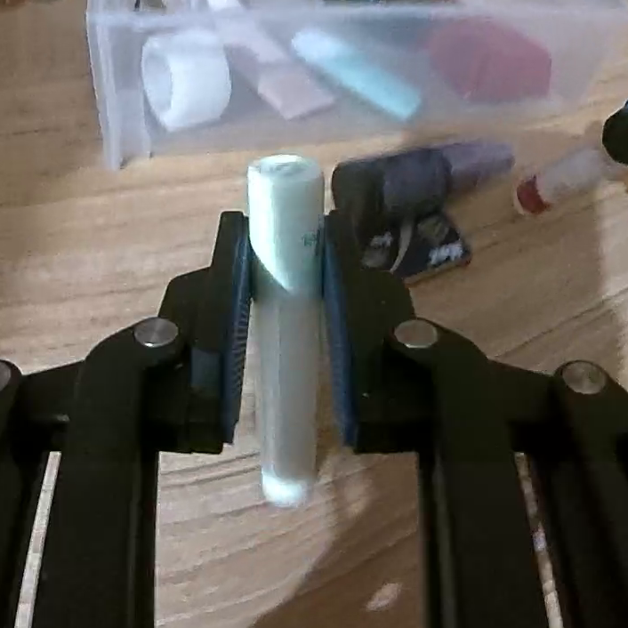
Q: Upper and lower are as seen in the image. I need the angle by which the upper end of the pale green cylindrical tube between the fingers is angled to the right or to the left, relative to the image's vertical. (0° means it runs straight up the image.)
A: 0°
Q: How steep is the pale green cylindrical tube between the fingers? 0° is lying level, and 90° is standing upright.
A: 57°
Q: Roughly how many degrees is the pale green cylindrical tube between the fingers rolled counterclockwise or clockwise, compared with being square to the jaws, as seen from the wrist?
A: 0°
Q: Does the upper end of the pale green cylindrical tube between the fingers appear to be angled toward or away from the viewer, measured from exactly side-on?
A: toward the viewer
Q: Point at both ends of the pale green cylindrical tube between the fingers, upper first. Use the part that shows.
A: (289, 155) and (286, 505)
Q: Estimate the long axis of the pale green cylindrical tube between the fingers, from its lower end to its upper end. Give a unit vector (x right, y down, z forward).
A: x=0.02, y=-0.83, z=-0.55
